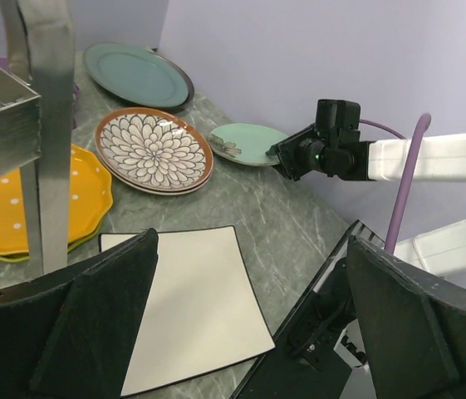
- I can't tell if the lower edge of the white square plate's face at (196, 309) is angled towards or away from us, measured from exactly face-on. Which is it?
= Towards us
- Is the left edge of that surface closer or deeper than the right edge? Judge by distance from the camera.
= Closer
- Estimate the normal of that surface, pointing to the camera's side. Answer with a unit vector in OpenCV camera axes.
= (0.37, -0.62, -0.69)
